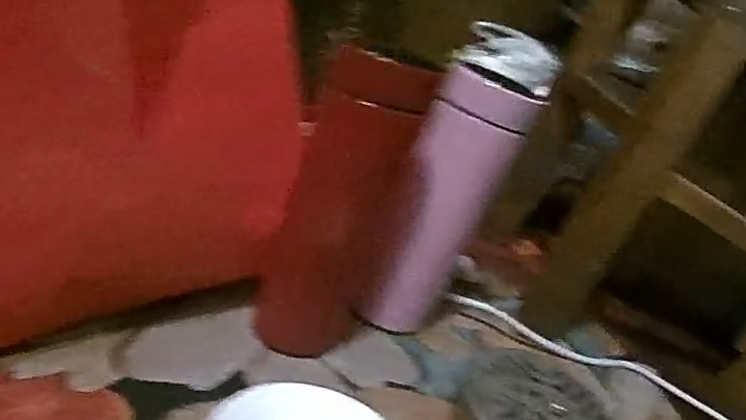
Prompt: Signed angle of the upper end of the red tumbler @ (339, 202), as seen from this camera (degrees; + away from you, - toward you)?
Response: -27

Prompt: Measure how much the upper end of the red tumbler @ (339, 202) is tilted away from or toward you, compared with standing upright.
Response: toward me by 1°

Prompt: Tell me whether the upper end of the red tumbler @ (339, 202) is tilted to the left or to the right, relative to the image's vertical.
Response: to the right

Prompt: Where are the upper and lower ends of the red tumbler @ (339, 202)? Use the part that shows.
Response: (390, 53) and (292, 355)

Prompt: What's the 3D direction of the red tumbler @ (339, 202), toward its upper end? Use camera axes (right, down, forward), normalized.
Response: [0.29, -0.86, -0.43]

